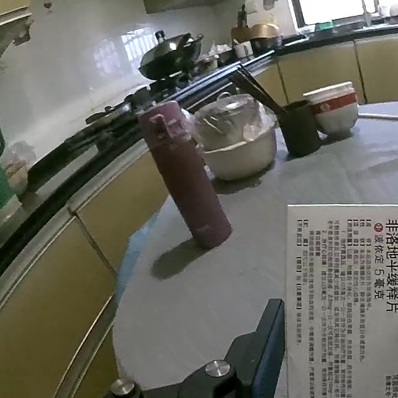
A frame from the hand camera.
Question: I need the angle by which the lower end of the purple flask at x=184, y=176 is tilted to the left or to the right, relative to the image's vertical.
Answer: right by 25 degrees

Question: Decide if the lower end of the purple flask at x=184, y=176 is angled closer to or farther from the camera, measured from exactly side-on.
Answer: farther

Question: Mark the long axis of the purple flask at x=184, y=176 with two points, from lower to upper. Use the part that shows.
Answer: x=218, y=244 and x=154, y=106

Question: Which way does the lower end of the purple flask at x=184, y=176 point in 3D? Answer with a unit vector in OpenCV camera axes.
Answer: x=0.41, y=0.81, z=0.41

